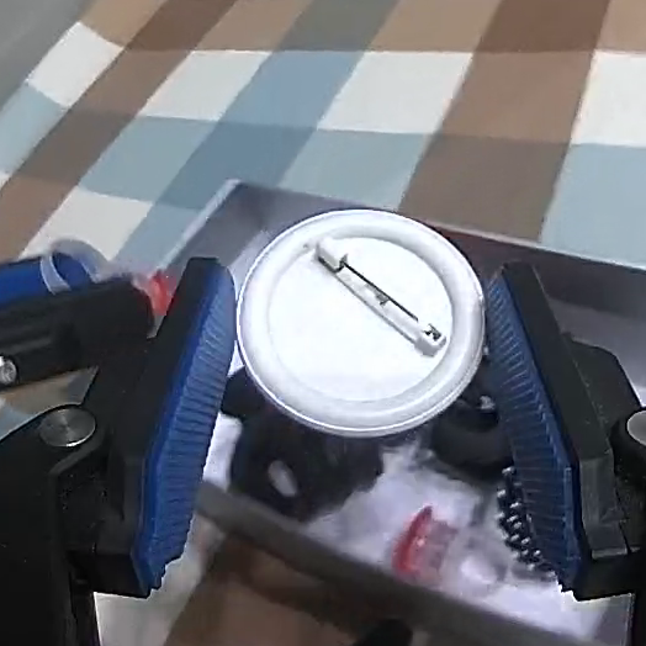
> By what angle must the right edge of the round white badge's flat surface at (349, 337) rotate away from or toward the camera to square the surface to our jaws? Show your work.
Normal (right, down, forward): (-0.10, -0.31, -0.94)
Line between the fingertips: (1.00, 0.01, -0.05)
Result: turn it away from the camera by 3 degrees
